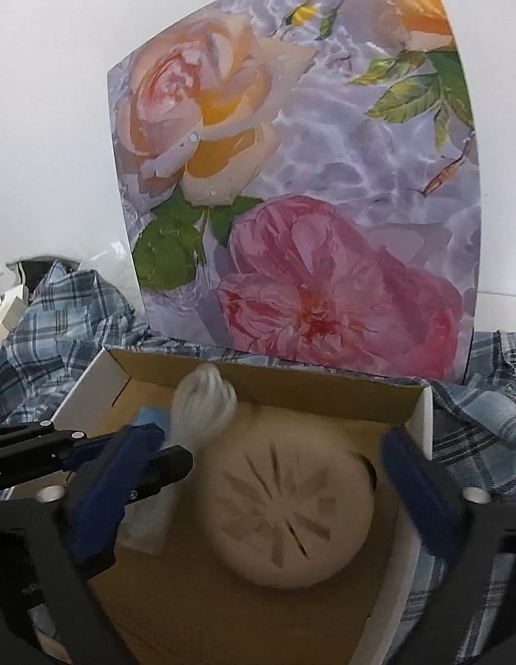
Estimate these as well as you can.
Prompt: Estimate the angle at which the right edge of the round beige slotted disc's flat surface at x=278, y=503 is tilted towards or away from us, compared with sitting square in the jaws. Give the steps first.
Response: Normal (right, down, forward): x=-0.32, y=-0.58, z=-0.75
Line between the fingertips: x=1.00, y=0.00, z=-0.01
Result: towards by 18°

